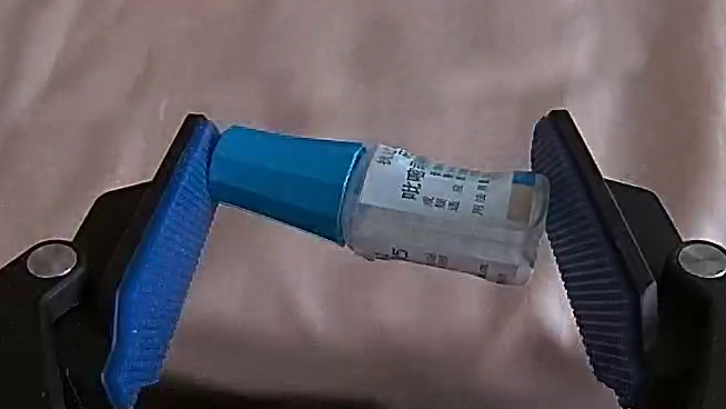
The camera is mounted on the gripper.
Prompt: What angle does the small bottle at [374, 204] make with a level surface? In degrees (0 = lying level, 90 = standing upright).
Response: 10 degrees

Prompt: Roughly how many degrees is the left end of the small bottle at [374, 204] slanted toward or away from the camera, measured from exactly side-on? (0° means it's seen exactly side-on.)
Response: away from the camera by 5 degrees

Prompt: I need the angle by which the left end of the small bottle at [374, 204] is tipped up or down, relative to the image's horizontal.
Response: up by 15 degrees

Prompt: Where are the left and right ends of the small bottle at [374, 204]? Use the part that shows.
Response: [211, 156] and [540, 242]

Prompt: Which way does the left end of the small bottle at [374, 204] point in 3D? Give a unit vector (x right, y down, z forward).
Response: [-0.96, -0.26, 0.10]

